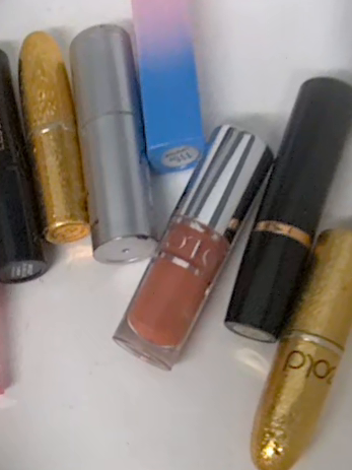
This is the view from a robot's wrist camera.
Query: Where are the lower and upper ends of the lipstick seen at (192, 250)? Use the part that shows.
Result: (142, 358) and (246, 132)
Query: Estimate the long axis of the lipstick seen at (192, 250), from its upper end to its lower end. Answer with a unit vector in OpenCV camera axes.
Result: (-0.43, 0.89, -0.16)
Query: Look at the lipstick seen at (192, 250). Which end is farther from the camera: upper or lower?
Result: Upper
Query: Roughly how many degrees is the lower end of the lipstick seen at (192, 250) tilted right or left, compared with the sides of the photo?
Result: Left by 25 degrees
